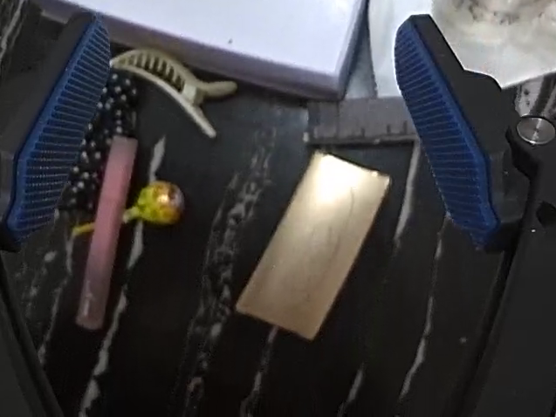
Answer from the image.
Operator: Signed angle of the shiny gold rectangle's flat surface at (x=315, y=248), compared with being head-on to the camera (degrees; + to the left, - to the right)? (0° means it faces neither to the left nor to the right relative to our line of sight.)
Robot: 3
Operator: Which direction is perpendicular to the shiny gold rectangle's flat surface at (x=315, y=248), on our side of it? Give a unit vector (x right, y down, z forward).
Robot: (-0.13, -0.02, -0.99)
